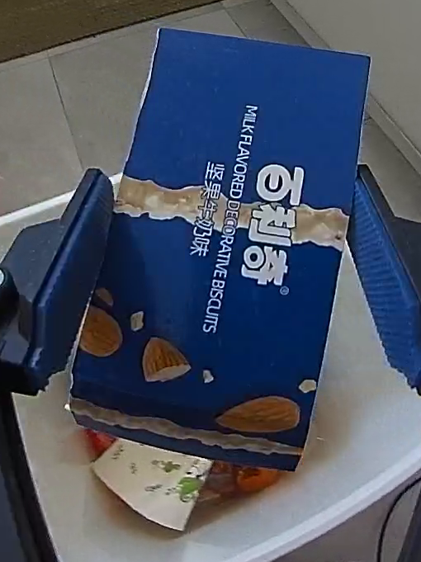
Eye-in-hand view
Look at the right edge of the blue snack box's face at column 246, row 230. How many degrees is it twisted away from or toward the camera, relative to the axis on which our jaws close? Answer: toward by 4°
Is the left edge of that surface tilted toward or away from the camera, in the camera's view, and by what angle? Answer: away by 2°
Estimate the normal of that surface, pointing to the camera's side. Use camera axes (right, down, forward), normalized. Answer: (-0.10, 0.02, -0.99)
